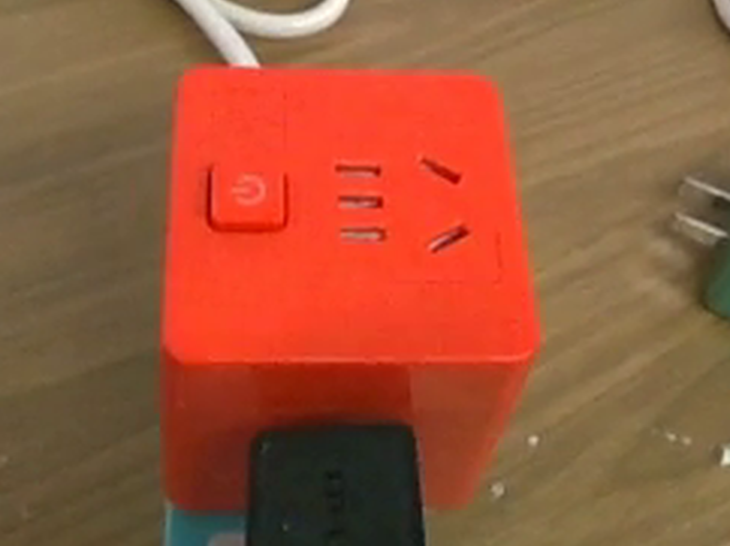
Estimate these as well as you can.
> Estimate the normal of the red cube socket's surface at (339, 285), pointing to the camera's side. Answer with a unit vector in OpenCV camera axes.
(0.12, -0.51, -0.85)
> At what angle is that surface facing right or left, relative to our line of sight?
7 degrees right
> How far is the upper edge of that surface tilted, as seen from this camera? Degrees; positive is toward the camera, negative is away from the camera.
-31
